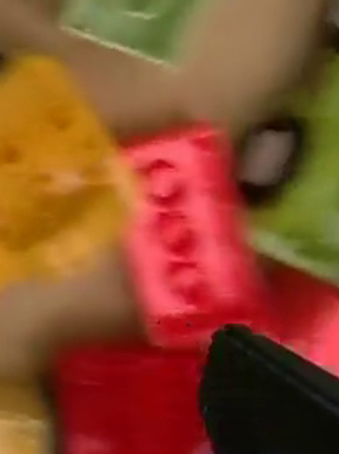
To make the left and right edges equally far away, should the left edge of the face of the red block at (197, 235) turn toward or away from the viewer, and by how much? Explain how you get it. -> Normal (right, down, forward): [0.08, 0.32, -0.94]
Result: Turn it 7° away from the viewer.
